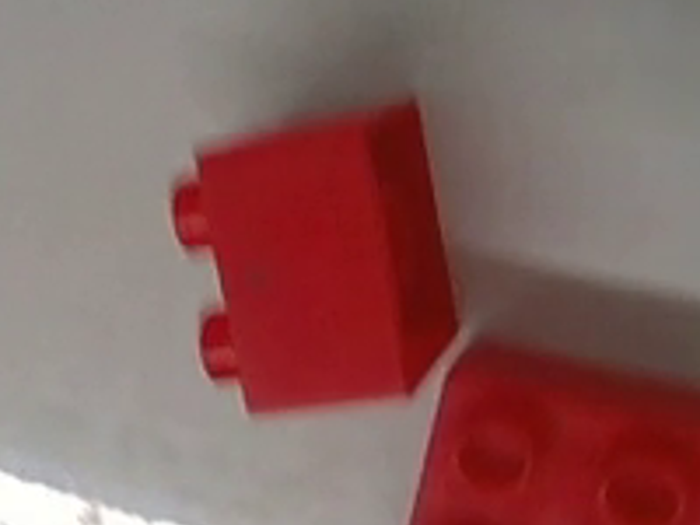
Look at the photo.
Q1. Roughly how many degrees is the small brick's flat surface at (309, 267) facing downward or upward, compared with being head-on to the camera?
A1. Downward by 10°

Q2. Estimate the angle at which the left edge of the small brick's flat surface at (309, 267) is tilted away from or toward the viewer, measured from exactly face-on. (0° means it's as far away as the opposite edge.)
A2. Away from the viewer by 18°

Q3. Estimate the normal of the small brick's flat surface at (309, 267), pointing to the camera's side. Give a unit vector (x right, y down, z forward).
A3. x=-0.27, y=0.16, z=-0.95

